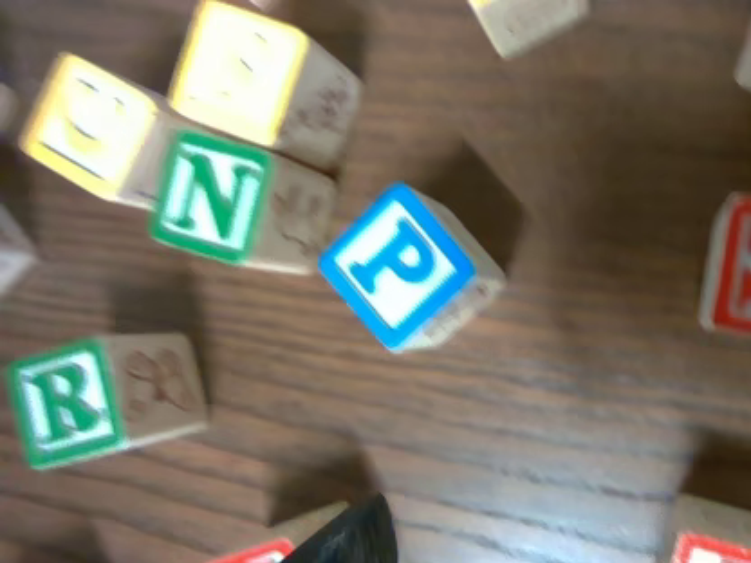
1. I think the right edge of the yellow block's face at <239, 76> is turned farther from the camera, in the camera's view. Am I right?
No.
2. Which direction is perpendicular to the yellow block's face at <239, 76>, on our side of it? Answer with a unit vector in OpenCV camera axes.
[-0.46, -0.04, -0.89]
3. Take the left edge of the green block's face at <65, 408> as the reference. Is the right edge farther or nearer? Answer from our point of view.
Nearer.
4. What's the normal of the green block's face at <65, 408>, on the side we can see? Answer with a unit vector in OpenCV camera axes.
[-0.44, -0.06, -0.90]
